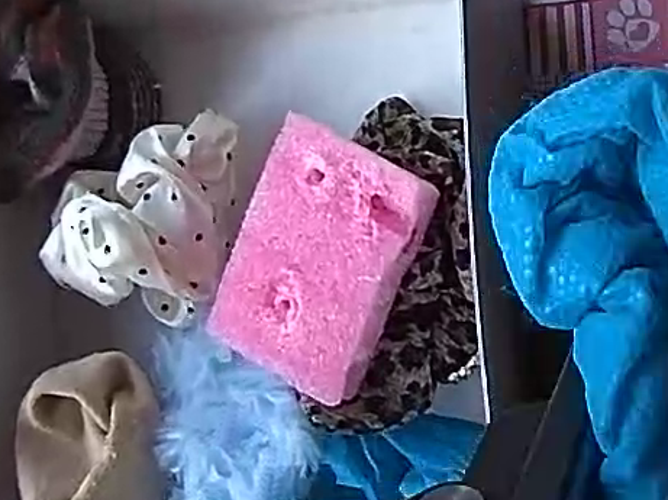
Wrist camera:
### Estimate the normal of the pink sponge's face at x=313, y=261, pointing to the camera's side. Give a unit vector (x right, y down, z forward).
x=-0.40, y=0.02, z=-0.92

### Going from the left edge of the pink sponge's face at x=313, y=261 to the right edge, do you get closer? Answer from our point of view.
yes

